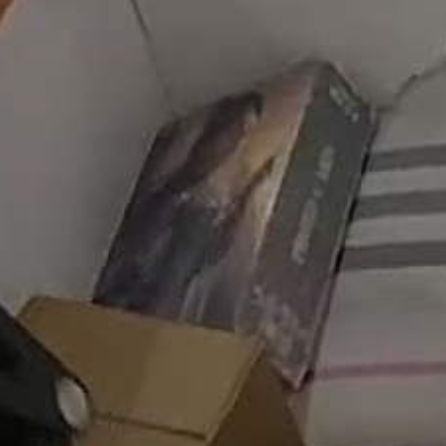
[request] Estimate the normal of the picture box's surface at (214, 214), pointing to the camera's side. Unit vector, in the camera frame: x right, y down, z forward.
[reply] (-0.61, -0.63, -0.49)
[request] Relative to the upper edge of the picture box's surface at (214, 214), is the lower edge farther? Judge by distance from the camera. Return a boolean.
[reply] False
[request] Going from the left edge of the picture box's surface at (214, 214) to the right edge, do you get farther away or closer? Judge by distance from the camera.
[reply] Closer.
